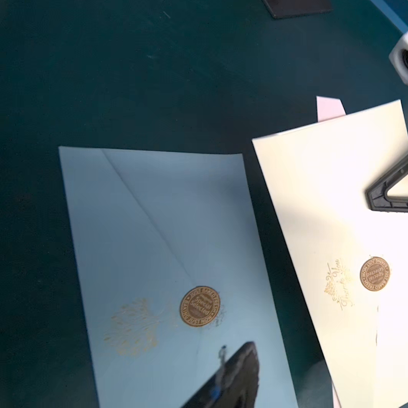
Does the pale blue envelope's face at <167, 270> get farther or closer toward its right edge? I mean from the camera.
Farther
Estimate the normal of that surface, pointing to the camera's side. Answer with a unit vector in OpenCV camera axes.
x=0.27, y=-0.24, z=-0.93
